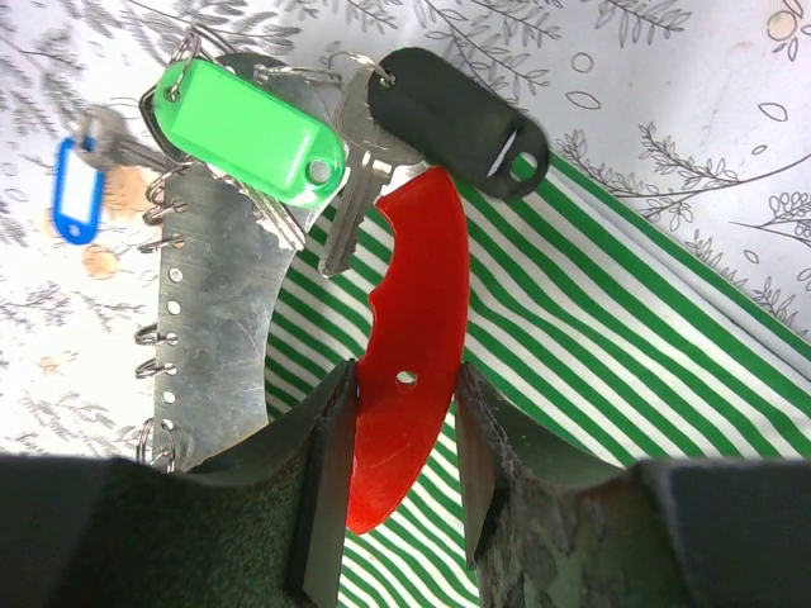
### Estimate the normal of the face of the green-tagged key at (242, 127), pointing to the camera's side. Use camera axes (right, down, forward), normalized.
(0.00, 0.26, -0.97)

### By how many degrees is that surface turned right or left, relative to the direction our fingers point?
Right by 1 deg.

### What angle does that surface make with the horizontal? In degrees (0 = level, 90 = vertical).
14 deg.

